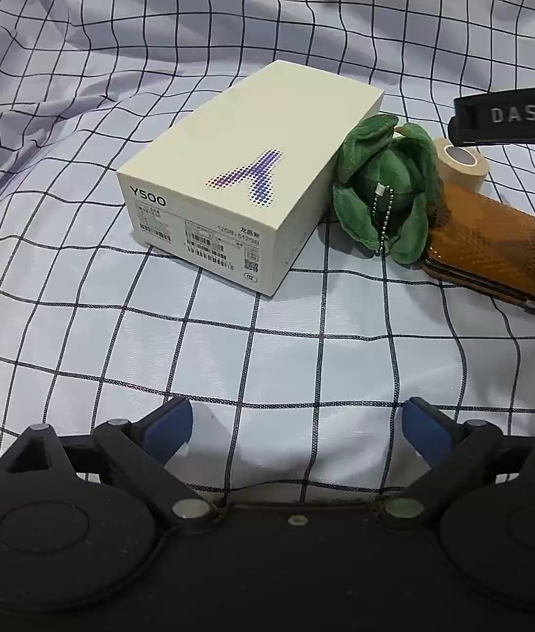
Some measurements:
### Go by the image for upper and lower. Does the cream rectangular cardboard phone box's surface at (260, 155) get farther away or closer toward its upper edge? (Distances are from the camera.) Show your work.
Normal (right, down, forward): (0.03, -0.48, -0.87)
Result: Farther away.

